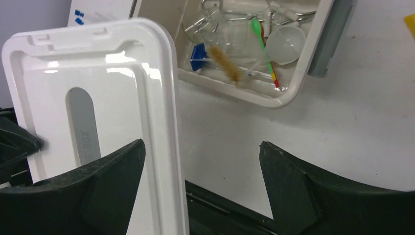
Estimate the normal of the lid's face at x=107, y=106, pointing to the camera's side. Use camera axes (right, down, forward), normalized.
x=-0.30, y=0.24, z=-0.92
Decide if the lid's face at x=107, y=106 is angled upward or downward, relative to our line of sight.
downward
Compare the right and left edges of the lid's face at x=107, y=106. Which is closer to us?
the right edge
